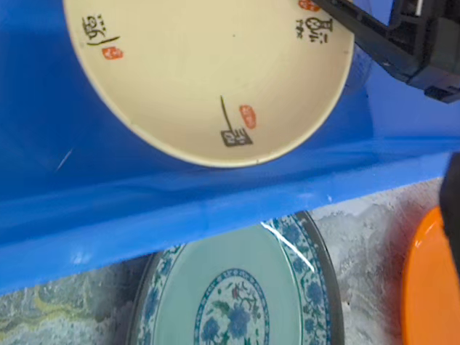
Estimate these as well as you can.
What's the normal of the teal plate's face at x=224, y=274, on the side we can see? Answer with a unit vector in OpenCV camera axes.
(0.63, 0.02, -0.78)
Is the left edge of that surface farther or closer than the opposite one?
Closer
